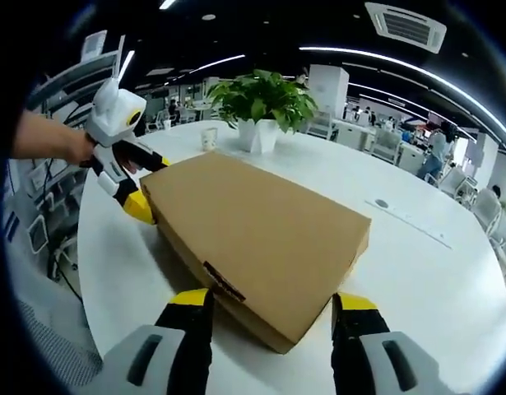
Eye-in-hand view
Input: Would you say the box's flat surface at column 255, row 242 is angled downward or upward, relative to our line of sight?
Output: upward
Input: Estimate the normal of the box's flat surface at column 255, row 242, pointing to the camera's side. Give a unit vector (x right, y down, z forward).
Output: x=-0.01, y=-0.84, z=-0.54
